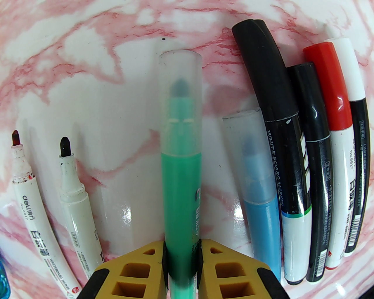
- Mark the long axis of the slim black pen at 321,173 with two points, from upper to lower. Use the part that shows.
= 299,64 and 311,282
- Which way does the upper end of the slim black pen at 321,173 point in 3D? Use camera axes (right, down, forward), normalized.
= (-0.35, -0.91, -0.23)
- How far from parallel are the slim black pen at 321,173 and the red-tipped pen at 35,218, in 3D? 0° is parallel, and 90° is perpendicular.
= 17 degrees
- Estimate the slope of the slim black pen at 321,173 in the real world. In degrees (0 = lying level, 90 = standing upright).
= 0 degrees
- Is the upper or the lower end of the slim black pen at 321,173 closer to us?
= Upper
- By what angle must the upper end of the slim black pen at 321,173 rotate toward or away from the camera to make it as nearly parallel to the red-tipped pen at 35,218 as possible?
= Turn it away from the camera by 13 degrees
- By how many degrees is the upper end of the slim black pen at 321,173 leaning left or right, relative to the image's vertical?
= Left by 3 degrees
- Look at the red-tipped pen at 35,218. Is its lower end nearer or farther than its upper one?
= Farther
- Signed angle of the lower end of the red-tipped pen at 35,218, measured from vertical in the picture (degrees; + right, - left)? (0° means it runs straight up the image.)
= 20
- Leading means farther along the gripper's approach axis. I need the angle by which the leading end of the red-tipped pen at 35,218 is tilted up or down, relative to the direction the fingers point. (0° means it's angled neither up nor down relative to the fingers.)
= Up by 74 degrees
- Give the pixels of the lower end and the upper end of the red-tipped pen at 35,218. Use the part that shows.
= 77,297 and 15,130
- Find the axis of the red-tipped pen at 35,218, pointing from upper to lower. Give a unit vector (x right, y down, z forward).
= (0.06, 0.98, 0.19)
